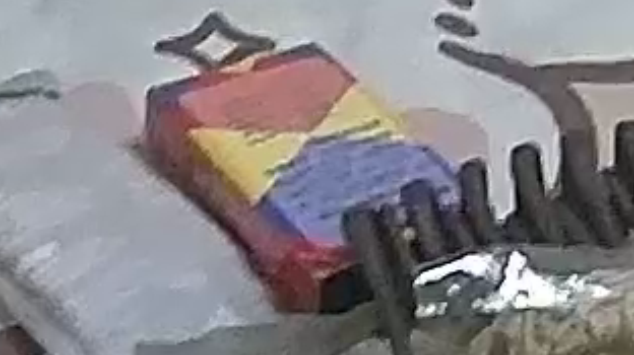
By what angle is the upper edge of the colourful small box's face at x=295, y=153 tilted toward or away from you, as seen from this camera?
52° away from me
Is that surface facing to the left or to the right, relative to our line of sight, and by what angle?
9° to the right
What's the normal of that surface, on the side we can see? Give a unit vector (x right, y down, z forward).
x=0.11, y=-0.77, z=-0.63
